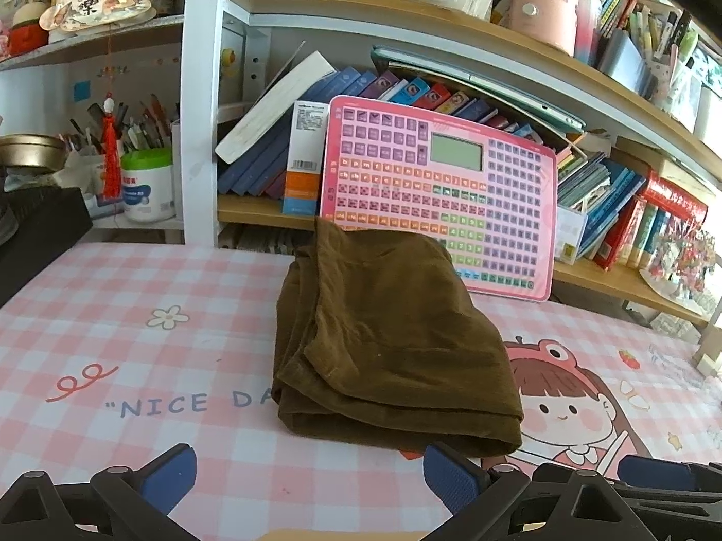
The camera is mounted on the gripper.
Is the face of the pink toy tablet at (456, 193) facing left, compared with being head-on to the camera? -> No
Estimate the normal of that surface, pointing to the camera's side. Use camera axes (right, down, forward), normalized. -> x=0.19, y=0.02, z=-0.98
